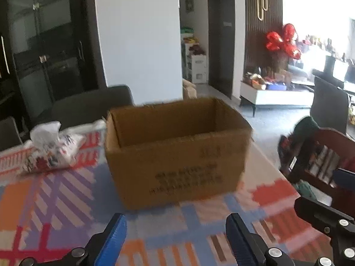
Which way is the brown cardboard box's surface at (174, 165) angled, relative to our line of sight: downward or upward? Downward
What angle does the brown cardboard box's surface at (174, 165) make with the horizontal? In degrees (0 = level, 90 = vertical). 88 degrees
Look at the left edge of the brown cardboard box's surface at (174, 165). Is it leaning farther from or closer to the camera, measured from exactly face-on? Closer to the camera
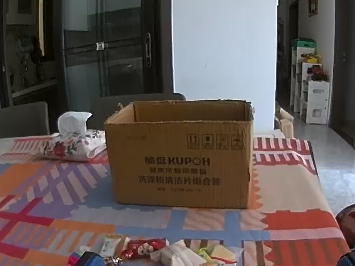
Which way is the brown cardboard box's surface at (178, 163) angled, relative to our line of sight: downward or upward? Downward
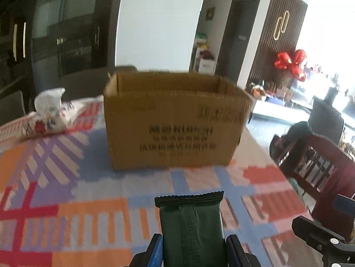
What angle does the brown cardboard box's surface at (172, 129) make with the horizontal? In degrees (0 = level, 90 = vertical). 88 degrees
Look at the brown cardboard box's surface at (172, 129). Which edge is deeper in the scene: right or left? The right edge
